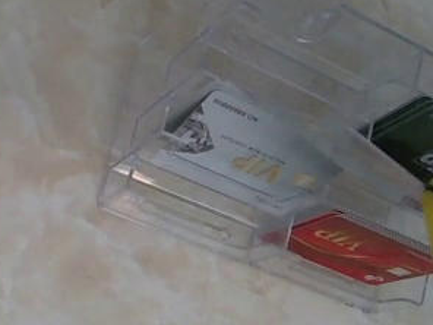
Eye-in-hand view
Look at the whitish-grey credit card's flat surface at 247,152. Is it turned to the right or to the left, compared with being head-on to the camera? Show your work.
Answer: Normal (right, down, forward): (0.11, 0.70, -0.71)
Result: Right
